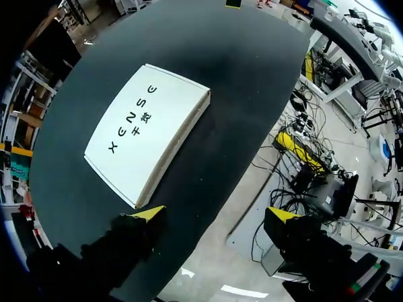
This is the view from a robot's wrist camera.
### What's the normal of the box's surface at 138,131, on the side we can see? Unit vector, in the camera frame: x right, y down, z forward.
(-0.05, -0.17, -0.98)

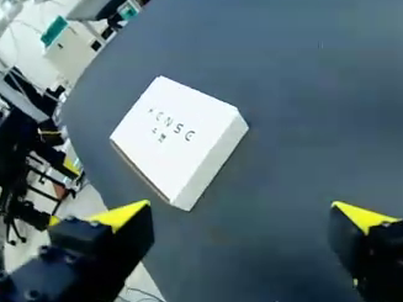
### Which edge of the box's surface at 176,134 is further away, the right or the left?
The left edge.

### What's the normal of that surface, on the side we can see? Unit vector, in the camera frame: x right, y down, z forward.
(-0.51, -0.43, -0.75)

